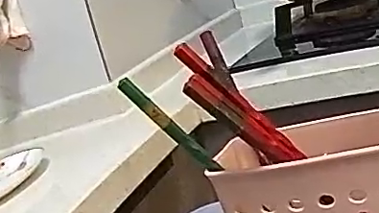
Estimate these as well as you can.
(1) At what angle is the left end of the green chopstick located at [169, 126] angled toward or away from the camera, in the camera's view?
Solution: 14 degrees toward.
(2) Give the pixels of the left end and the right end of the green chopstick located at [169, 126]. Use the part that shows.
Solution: [119, 80] and [220, 173]
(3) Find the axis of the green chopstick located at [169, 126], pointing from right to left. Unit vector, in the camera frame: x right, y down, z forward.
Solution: x=-0.71, y=-0.66, z=-0.24
